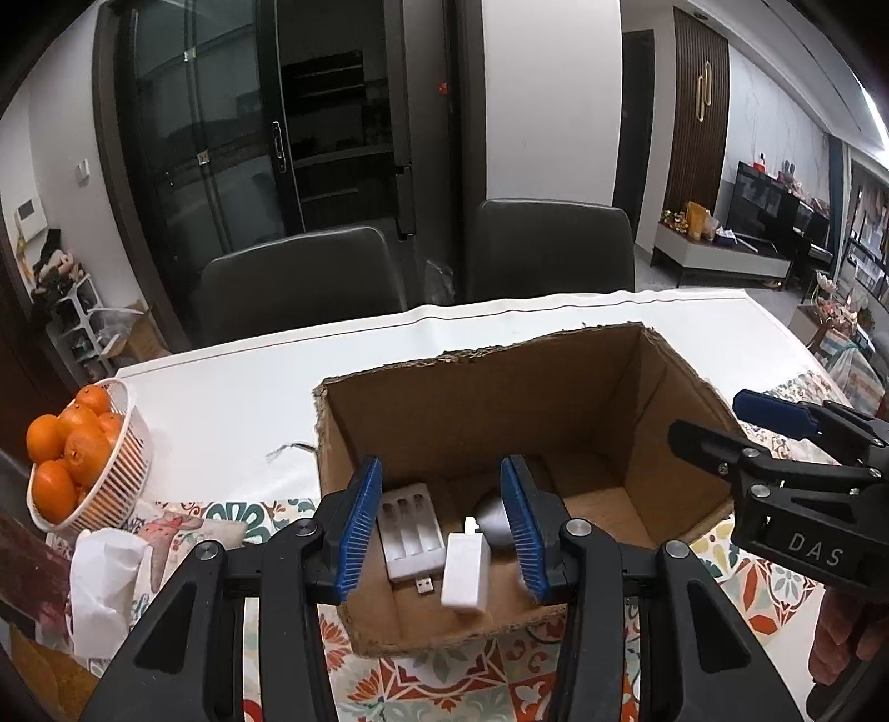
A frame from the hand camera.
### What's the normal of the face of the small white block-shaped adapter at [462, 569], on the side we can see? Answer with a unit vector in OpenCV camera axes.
(-0.09, -0.76, -0.65)

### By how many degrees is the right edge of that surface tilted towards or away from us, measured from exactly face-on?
towards us by 3°

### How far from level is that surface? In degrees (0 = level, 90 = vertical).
3°

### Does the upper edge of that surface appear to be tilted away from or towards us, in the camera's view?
away from us

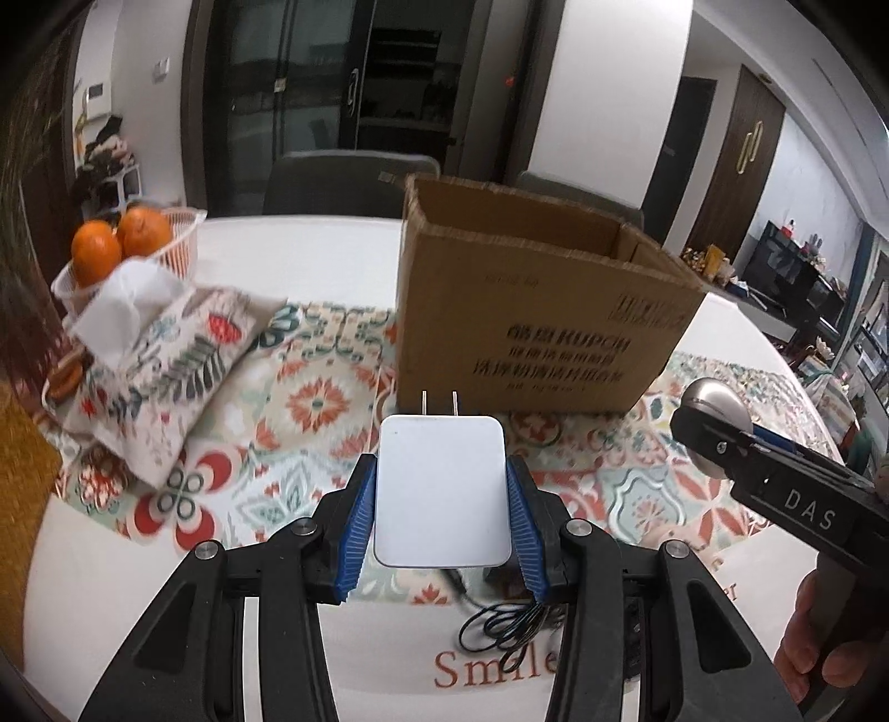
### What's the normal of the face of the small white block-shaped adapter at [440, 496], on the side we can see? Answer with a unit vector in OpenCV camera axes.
(0.11, -0.52, -0.85)

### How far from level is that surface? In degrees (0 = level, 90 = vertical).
16°

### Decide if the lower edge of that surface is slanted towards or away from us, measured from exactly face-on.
towards us

